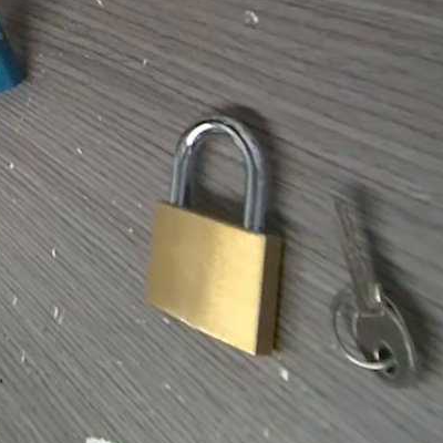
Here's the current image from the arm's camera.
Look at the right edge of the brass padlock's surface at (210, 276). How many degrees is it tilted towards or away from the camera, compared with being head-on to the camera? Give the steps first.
Normal (right, down, forward): (-0.59, -0.05, -0.81)
Result: Towards by 37°.
